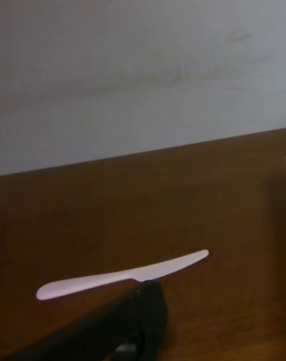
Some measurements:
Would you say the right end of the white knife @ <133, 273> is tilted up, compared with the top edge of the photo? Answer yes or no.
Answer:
Yes.
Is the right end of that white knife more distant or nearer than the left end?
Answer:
Nearer.
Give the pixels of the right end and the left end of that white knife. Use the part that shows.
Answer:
<209, 258> and <36, 293>
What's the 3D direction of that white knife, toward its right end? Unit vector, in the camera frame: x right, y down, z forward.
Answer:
(0.90, -0.19, -0.39)
